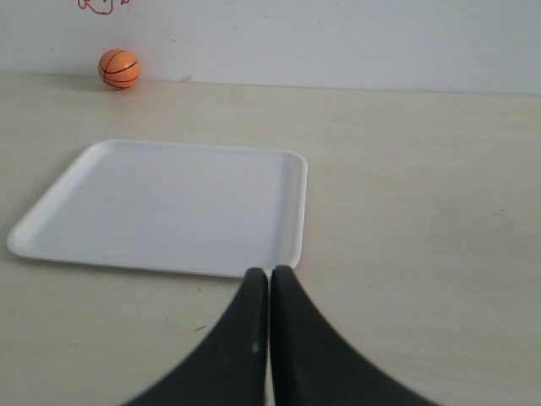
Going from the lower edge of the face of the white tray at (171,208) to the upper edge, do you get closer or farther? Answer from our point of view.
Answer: Farther.
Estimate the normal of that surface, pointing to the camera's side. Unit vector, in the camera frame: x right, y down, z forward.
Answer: (0.00, -0.78, -0.63)
